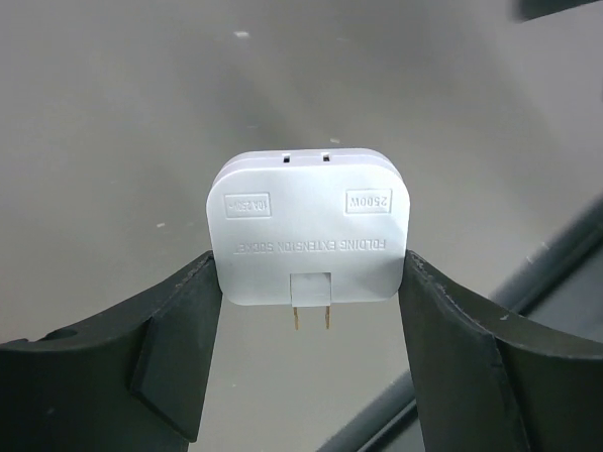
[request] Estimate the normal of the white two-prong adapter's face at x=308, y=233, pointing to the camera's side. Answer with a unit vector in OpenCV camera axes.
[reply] [-0.01, 0.45, -0.89]
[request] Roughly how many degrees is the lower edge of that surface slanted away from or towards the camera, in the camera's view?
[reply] 28° away.
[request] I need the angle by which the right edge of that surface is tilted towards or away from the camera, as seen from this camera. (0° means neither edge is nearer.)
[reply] 0°.
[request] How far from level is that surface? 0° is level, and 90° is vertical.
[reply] 24°.
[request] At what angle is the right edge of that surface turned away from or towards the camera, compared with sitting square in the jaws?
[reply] 1° away.
